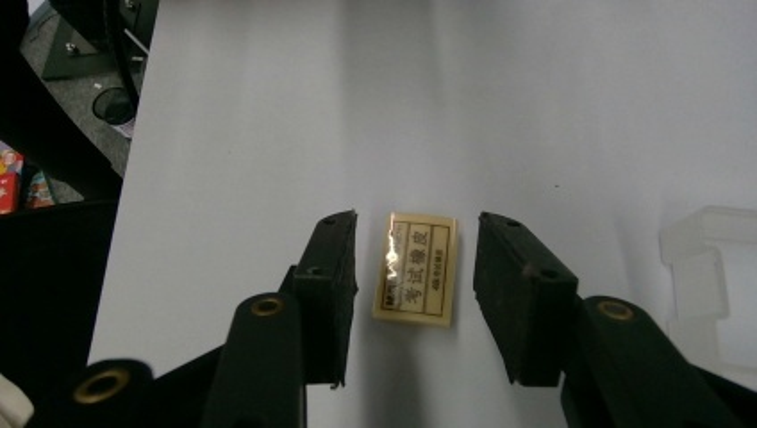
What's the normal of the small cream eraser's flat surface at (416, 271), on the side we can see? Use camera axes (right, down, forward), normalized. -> [-0.10, -0.35, -0.93]
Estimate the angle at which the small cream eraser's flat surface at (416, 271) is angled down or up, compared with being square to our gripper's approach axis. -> 39° up
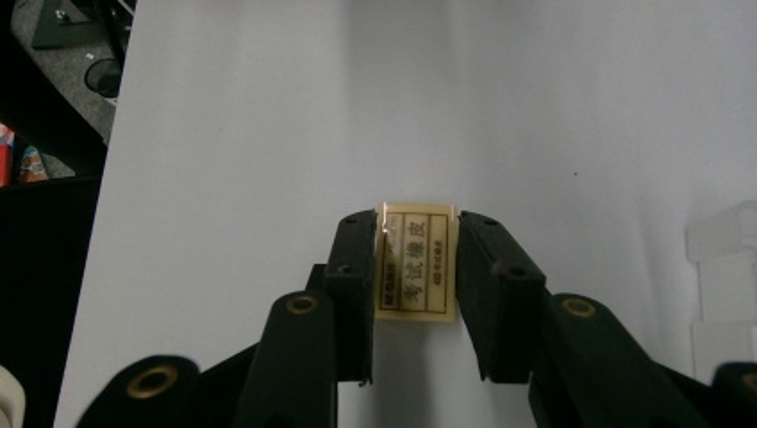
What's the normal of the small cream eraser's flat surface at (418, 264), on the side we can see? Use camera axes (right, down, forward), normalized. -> [-0.06, -0.19, -0.98]
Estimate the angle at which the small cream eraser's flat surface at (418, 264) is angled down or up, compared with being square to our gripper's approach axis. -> 29° up
